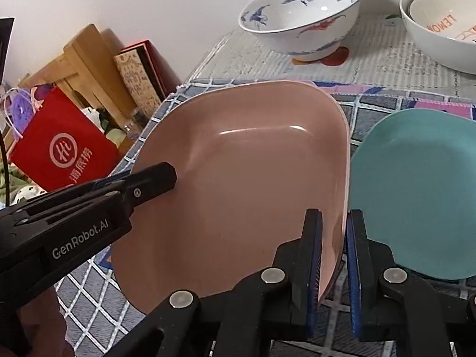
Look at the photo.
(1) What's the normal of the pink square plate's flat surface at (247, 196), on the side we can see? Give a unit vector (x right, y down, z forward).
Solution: x=-0.49, y=-0.44, z=-0.75
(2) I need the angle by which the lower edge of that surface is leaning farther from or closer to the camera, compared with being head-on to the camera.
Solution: 26 degrees closer
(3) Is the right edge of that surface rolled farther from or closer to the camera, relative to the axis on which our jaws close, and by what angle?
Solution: 14 degrees closer
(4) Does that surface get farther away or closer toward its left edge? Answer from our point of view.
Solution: farther away
